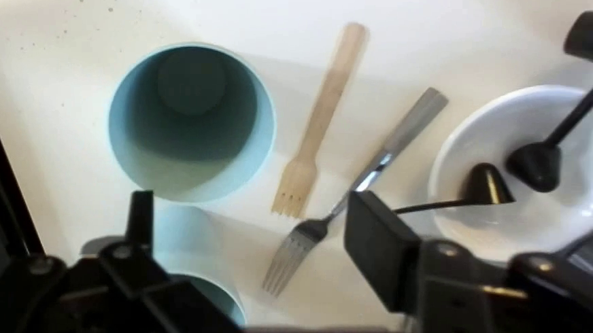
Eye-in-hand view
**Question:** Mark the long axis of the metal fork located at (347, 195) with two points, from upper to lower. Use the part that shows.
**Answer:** (443, 94) and (260, 286)

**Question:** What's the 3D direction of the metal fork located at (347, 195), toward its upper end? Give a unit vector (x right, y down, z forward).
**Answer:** (0.63, -0.75, -0.20)

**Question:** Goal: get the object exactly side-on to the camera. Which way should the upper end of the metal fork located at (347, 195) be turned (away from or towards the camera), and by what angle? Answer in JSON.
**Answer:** {"turn": "away", "degrees": 11}

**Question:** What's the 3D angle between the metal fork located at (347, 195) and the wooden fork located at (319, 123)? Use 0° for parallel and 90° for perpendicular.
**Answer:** 20°

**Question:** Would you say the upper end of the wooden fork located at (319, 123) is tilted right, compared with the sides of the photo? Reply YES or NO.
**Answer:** YES

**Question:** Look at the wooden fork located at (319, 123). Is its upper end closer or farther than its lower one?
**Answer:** closer

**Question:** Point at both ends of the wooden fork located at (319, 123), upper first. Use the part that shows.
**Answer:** (358, 23) and (282, 216)

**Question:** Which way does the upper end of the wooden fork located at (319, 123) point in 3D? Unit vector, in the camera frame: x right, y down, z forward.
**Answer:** (0.33, -0.89, -0.31)

